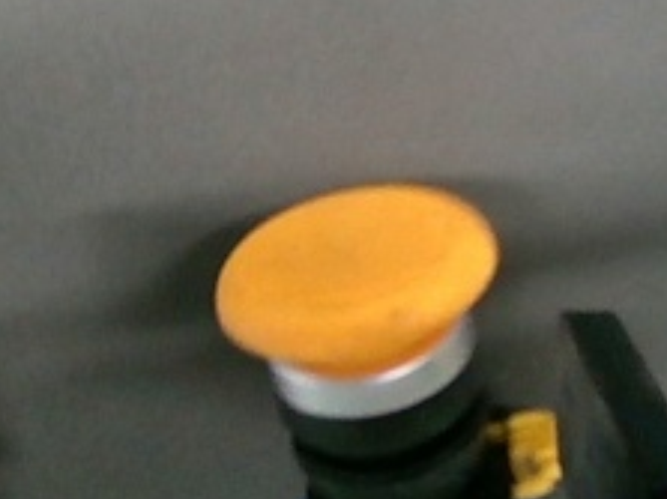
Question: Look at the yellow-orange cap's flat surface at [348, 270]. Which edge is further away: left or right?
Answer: left

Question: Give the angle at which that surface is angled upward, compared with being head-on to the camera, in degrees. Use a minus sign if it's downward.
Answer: 48

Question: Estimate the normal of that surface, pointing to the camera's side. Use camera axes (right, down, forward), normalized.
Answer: x=-0.15, y=-0.74, z=-0.65

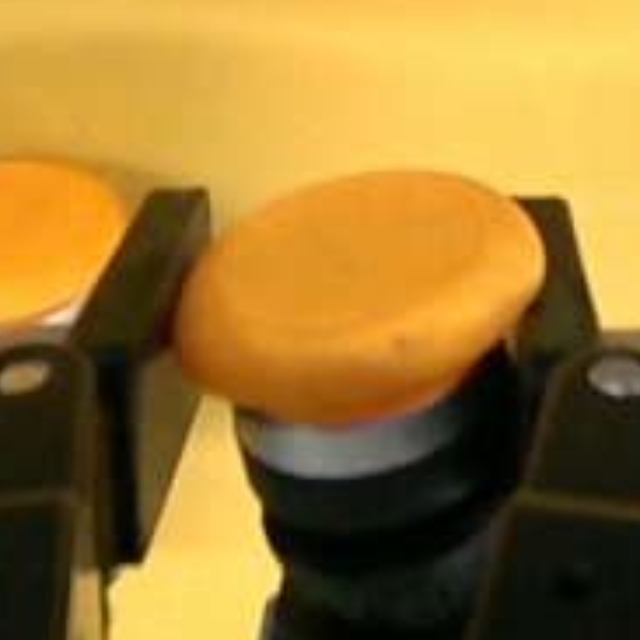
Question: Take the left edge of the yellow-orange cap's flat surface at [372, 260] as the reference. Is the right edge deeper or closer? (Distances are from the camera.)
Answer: closer

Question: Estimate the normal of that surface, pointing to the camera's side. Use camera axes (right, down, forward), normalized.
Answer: x=-0.17, y=-0.79, z=-0.59

